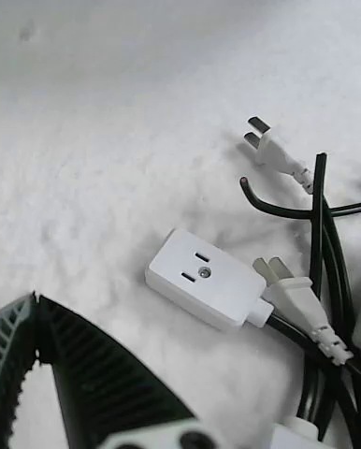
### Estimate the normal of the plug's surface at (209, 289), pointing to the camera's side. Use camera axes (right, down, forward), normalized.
x=0.06, y=-0.50, z=-0.87

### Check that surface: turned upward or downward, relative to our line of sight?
upward

